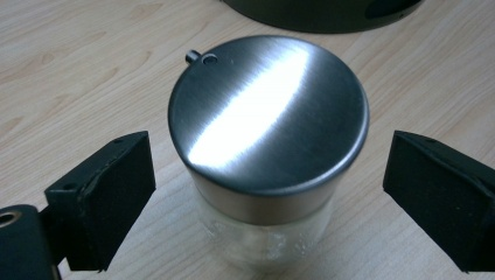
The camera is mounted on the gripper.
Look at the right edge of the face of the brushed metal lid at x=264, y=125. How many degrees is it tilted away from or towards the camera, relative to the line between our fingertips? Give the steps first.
Normal (right, down, forward): [-0.03, -0.47, -0.88]
Line between the fingertips: [1.00, 0.00, 0.00]
Result: towards by 2 degrees
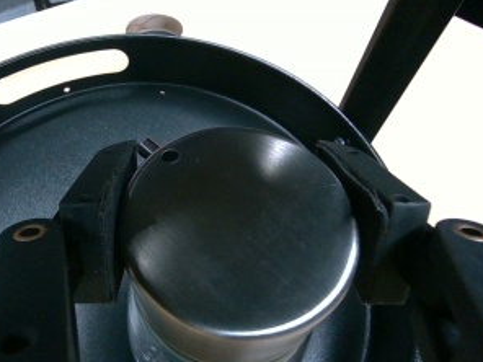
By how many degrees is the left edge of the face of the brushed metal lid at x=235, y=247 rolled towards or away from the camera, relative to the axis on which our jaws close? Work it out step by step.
Normal (right, down, forward): [0.09, -0.59, -0.80]
Line between the fingertips: [0.99, 0.00, 0.12]
Result: away by 1 degree
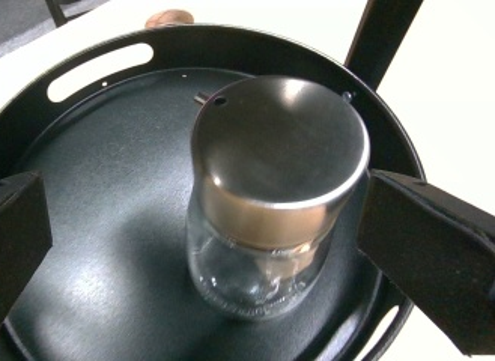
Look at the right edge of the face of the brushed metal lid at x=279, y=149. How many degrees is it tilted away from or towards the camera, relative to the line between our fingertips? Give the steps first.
Normal (right, down, forward): [0.07, -0.55, -0.83]
Line between the fingertips: [0.98, 0.00, 0.21]
Result: towards by 6 degrees
